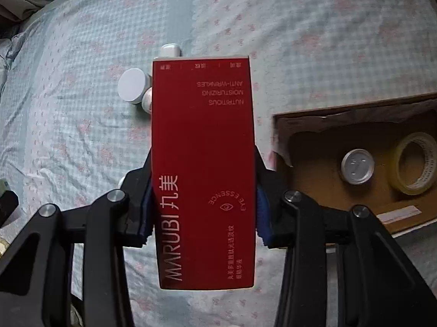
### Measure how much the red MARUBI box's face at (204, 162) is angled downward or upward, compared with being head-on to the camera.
6 degrees down

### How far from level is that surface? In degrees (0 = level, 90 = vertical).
21 degrees

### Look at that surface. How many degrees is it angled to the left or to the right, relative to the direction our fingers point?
0 degrees

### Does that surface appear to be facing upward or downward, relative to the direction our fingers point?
Up

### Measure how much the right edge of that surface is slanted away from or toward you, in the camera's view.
0 degrees

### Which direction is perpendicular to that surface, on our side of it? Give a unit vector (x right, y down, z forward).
[0.07, 0.11, -0.99]

